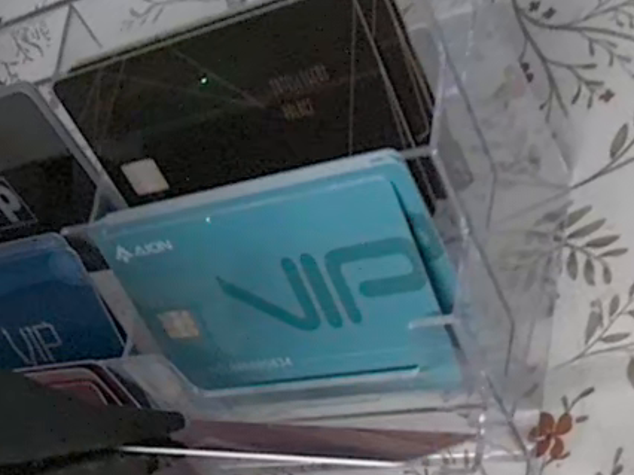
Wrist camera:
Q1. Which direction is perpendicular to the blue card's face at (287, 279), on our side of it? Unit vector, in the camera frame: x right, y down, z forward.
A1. (-0.36, 0.56, -0.74)

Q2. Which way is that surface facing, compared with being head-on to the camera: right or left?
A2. Left

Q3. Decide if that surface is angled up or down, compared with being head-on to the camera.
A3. Down

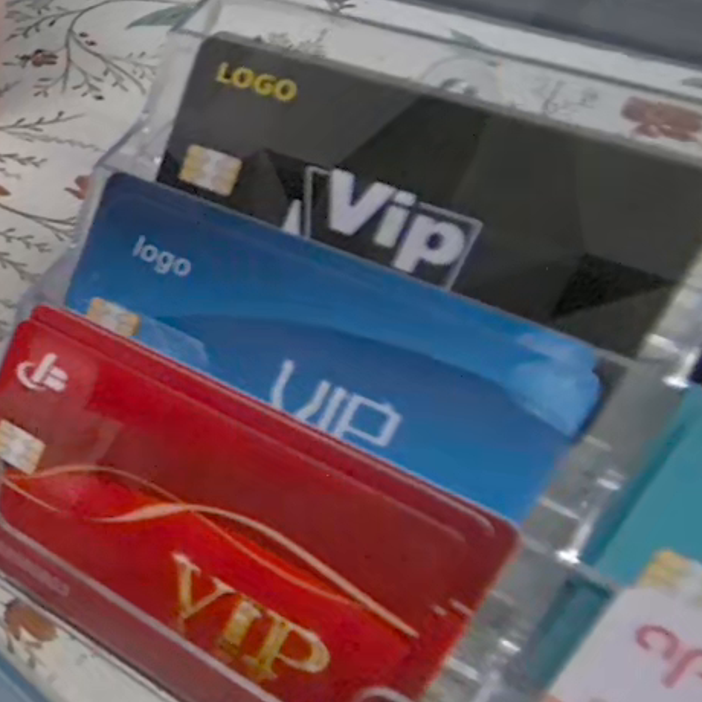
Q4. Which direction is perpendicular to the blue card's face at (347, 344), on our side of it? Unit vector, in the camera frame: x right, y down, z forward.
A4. (-0.16, 0.07, -0.98)

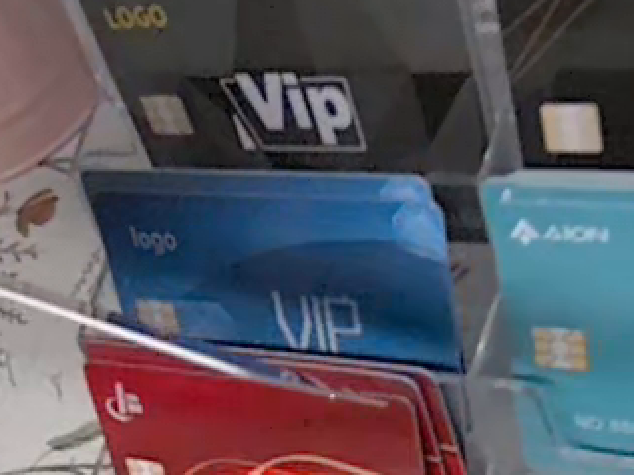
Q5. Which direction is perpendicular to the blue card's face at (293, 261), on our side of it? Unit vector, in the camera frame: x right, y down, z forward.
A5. (-0.53, 0.37, -0.77)

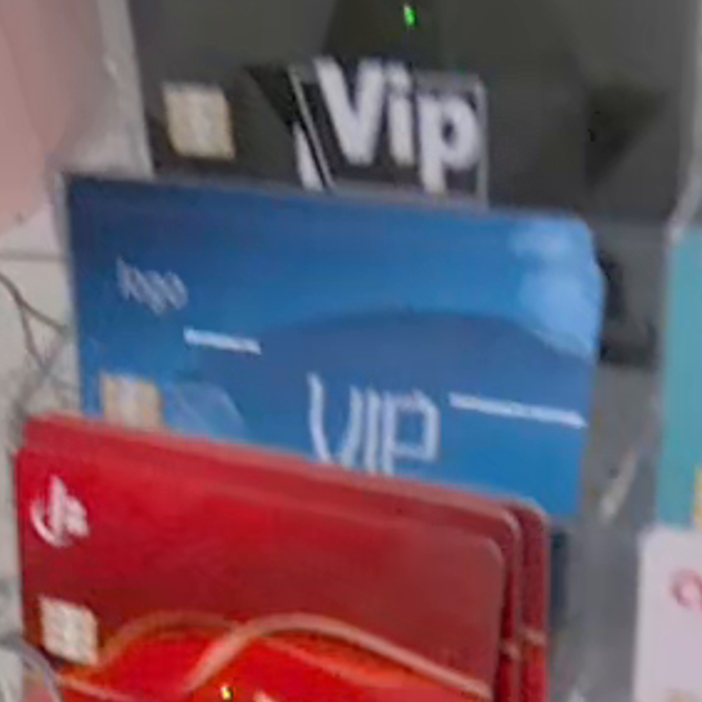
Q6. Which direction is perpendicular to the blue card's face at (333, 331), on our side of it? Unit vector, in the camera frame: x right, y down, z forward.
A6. (-0.50, 0.14, -0.85)

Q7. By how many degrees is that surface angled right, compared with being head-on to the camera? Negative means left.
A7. -31

